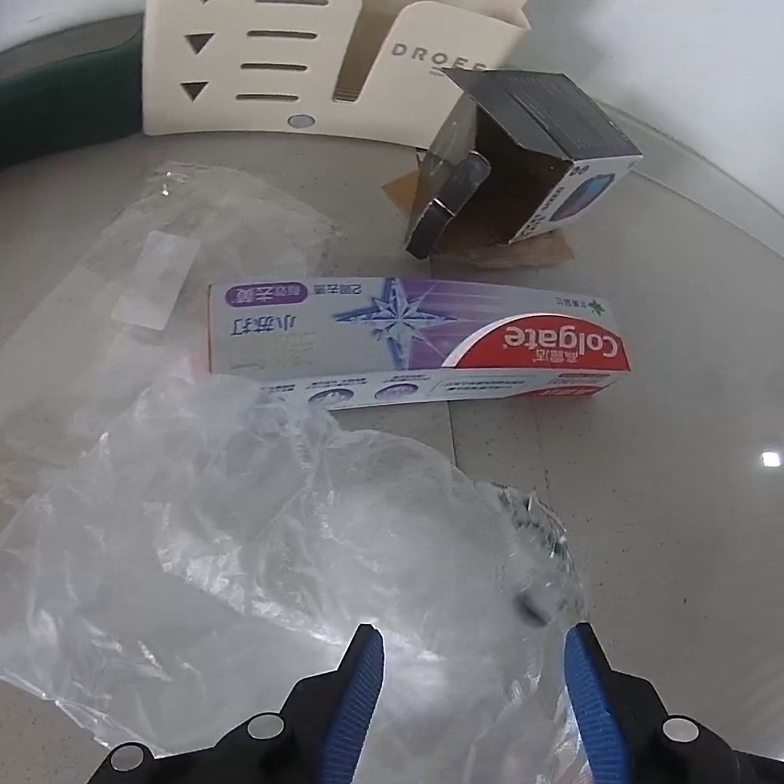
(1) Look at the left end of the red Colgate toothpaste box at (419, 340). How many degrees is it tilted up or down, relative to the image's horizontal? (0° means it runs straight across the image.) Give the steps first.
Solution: Ends: left (208, 351); right (631, 353)
Result: 0°
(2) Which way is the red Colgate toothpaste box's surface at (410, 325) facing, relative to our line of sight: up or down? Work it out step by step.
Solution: Normal (right, down, forward): [0.30, -0.38, -0.88]
Result: up
